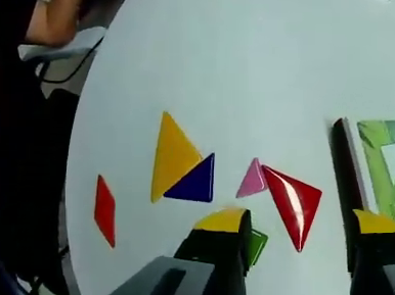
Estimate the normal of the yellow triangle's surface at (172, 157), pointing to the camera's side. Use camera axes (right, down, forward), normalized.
[-0.11, -0.32, -0.94]
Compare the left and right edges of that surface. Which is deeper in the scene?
left
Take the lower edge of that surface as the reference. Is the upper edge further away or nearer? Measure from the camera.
further away
